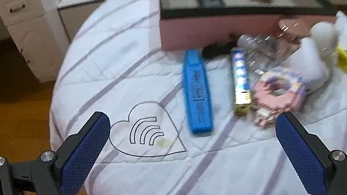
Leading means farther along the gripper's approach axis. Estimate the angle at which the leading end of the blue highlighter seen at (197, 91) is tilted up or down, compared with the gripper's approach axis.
30° up
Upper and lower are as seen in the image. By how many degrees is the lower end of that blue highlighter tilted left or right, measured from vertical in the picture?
8° right
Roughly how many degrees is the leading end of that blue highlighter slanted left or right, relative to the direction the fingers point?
6° left
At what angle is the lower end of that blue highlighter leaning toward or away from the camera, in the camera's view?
35° toward the camera
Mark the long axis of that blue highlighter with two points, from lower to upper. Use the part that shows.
(202, 133) and (191, 49)
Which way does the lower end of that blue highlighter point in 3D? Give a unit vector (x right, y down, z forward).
(0.04, 0.84, -0.54)
